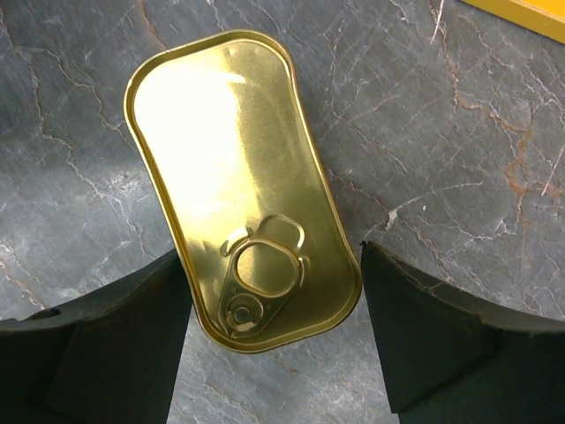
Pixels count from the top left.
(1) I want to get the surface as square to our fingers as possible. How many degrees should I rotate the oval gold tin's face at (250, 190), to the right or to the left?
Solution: Turn it 1° left.
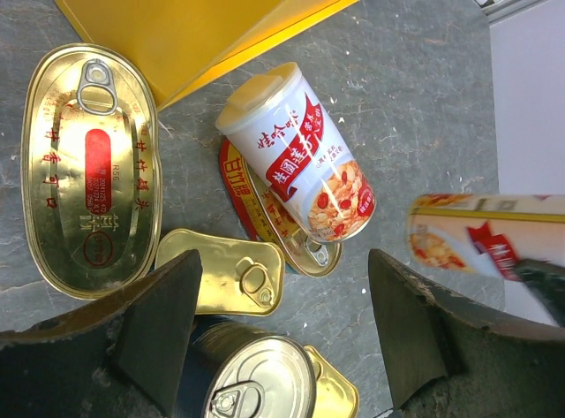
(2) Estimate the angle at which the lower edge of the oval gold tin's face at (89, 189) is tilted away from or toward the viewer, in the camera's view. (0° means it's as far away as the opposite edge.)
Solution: 7° toward.
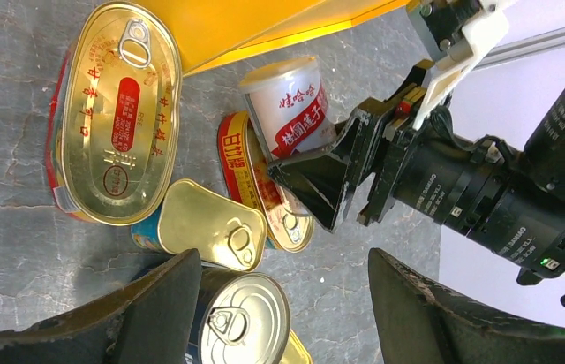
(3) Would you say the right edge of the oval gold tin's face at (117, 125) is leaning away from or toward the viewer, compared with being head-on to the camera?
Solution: Away.
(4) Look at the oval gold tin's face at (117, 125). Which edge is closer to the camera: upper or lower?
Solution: Lower.
